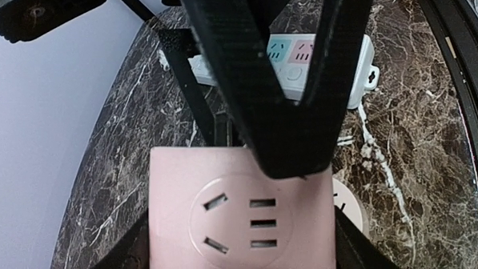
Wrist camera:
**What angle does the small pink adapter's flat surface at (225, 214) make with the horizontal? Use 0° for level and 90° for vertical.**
37 degrees

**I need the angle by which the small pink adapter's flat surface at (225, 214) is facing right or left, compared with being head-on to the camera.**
left by 4 degrees

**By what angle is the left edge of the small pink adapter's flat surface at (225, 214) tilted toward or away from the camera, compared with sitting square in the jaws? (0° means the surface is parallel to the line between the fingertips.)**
0 degrees

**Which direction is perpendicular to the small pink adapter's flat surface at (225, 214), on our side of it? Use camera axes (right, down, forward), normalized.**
[-0.02, -0.20, -0.98]

